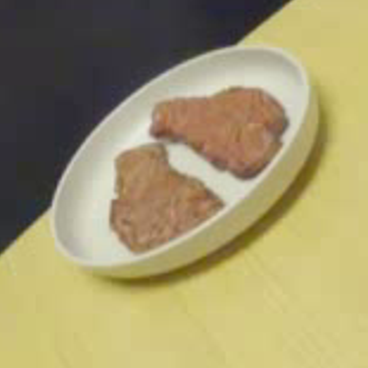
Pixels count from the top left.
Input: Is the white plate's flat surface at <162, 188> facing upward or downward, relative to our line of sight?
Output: Upward
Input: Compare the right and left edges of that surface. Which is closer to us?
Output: The right edge
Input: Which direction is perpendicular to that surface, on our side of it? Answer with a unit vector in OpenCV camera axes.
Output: (-0.58, -0.60, -0.55)
